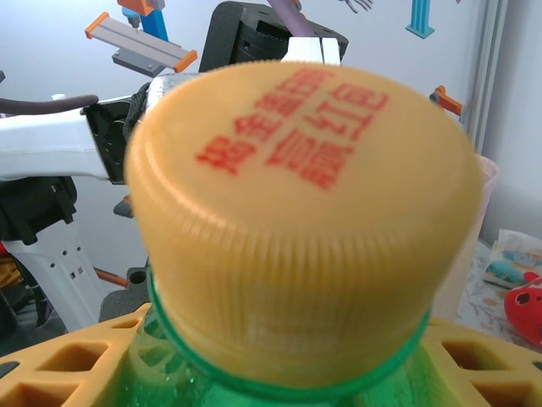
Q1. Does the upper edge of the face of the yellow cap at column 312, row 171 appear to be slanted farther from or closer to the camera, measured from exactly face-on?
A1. Farther from the camera

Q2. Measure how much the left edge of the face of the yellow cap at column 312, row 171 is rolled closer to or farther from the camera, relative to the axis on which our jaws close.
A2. 3 degrees closer to the camera

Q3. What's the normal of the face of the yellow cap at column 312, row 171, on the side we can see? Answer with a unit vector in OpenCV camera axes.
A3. (0.05, -0.55, -0.83)

